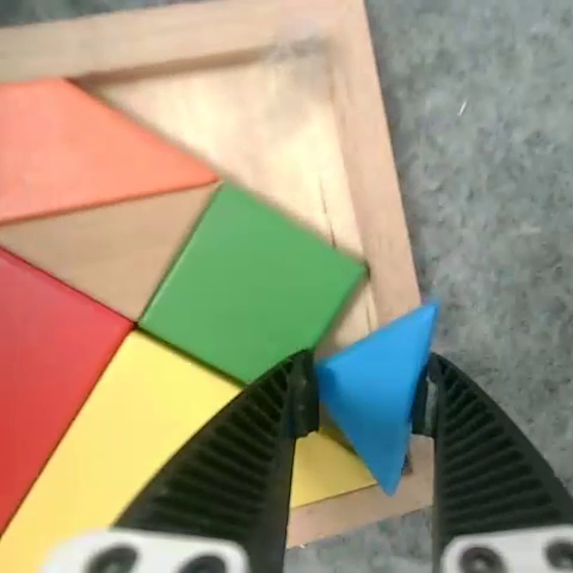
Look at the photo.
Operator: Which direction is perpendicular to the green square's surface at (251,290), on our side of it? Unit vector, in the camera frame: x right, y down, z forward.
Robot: (0.04, 0.14, -0.99)
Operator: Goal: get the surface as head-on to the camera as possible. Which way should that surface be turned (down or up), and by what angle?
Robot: turn it up by 8°
